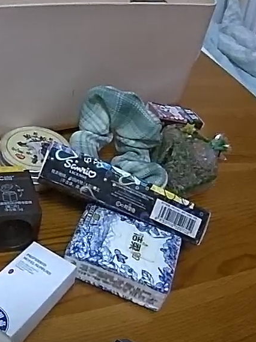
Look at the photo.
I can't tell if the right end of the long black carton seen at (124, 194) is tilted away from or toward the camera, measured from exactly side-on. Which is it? away from the camera
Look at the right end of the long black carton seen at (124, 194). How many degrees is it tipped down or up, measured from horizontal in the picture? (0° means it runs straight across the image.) down by 24°
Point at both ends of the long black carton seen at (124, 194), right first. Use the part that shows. (205, 231) and (42, 158)
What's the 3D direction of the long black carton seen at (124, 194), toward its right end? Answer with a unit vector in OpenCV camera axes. [0.90, 0.39, 0.22]
